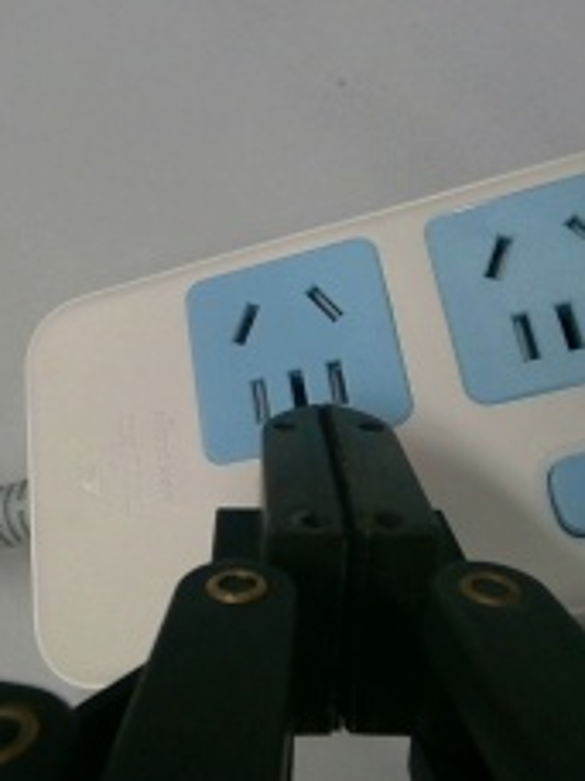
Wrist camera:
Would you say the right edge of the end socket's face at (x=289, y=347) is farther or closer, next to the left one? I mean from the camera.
Closer
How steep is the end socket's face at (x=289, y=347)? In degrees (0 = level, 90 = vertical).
0 deg
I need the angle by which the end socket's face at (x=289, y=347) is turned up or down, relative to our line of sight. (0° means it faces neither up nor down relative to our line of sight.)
24 deg up
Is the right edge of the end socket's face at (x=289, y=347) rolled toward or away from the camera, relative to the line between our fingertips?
Toward the camera
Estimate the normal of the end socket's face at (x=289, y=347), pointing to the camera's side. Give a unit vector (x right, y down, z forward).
[-0.23, -0.34, -0.91]
